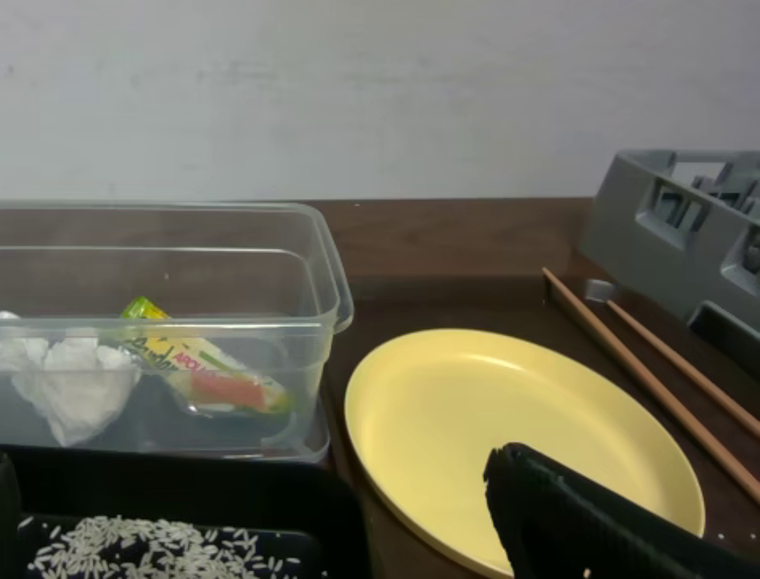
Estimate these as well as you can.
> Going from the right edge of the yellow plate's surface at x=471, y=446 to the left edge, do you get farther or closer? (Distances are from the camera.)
closer
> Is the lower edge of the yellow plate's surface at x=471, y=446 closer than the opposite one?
yes
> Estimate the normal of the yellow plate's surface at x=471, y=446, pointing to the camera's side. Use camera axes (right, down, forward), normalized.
x=0.16, y=-0.84, z=-0.52
